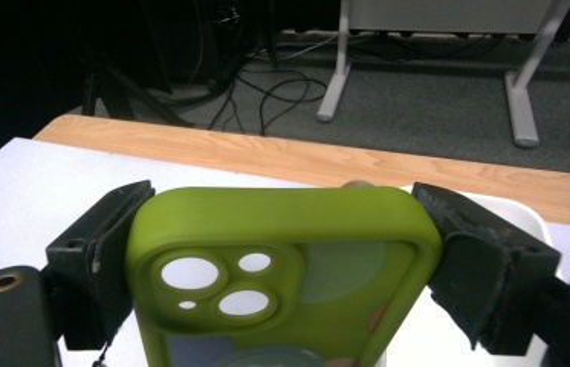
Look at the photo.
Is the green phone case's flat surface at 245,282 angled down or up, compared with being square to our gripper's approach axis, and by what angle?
down by 18 deg
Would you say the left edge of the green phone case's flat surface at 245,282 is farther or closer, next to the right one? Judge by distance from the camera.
closer
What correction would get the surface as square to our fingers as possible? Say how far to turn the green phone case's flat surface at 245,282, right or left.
turn it left by 6 deg
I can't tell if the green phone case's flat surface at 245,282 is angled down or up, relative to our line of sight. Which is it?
down
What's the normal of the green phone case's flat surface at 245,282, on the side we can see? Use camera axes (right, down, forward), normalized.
(0.19, 0.58, -0.79)
